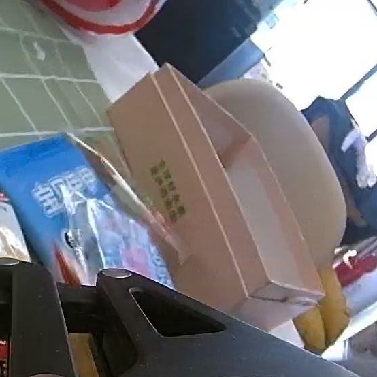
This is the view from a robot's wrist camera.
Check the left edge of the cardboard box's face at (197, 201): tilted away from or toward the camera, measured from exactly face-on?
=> away
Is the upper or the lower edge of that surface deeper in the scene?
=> upper
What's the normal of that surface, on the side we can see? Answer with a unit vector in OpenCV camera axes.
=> x=-0.41, y=-0.26, z=-0.87
